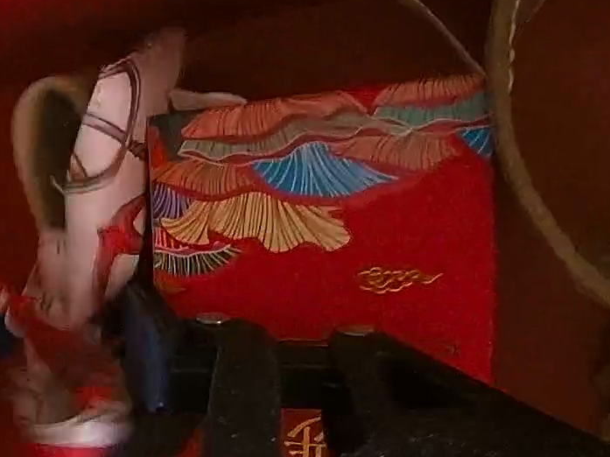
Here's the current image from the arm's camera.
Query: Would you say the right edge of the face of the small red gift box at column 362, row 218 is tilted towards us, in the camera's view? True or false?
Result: True
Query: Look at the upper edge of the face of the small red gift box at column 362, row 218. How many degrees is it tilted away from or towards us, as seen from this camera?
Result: 6° towards
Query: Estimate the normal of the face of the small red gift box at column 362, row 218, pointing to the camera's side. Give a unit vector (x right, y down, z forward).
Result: x=-0.24, y=0.11, z=-0.97
